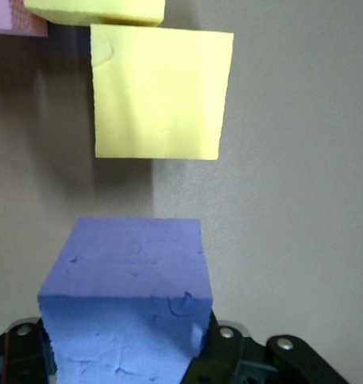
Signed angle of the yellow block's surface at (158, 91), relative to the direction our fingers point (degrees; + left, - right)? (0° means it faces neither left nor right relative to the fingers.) -5
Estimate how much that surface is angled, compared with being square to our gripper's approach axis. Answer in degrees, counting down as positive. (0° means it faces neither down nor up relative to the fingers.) 19
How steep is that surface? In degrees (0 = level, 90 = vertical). 0°
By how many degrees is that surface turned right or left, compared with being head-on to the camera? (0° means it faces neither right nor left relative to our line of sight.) 6° right
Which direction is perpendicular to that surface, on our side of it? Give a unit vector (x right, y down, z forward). (0.16, 0.40, -0.90)
